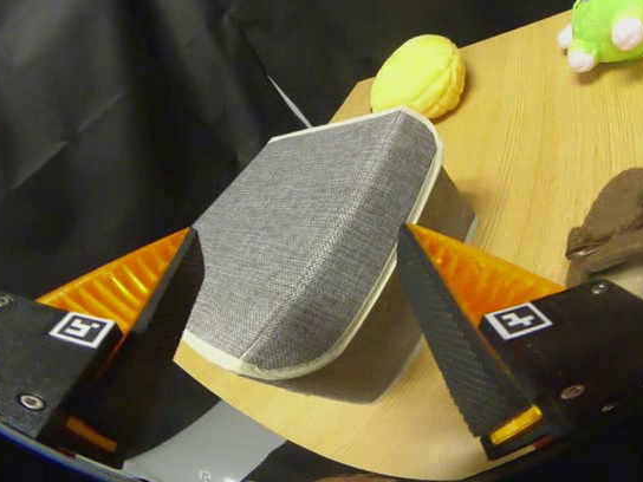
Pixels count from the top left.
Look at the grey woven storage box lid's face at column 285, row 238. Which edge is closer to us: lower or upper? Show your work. Normal (right, down, forward): (-0.60, -0.51, -0.61)
Result: lower
